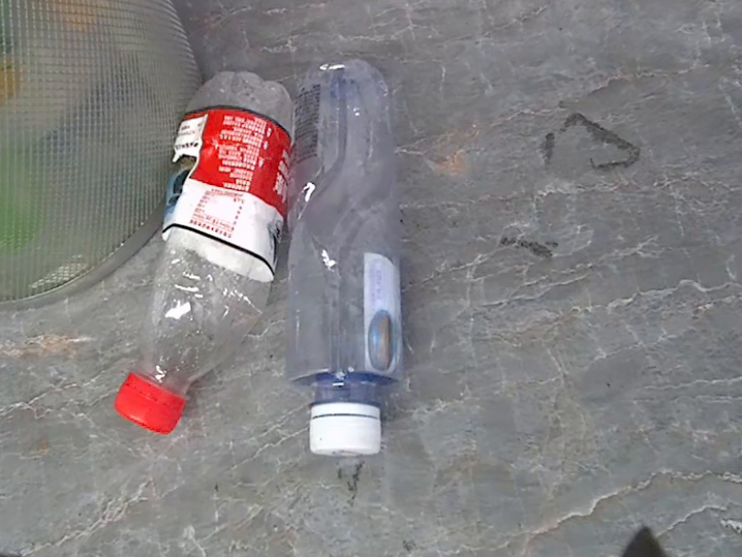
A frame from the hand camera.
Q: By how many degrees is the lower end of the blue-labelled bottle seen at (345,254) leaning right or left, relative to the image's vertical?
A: Right by 1°
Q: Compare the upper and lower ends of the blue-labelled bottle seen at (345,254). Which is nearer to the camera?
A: Lower
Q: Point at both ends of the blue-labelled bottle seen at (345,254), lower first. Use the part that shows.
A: (349,456) and (342,60)
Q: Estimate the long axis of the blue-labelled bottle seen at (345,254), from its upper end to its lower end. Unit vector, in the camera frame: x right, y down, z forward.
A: x=0.03, y=0.97, z=-0.24
